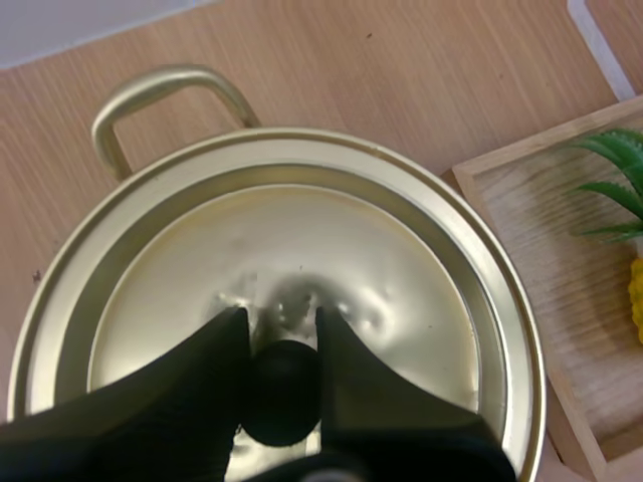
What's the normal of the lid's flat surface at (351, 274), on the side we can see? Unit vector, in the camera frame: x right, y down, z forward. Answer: (0.01, -0.14, -0.99)
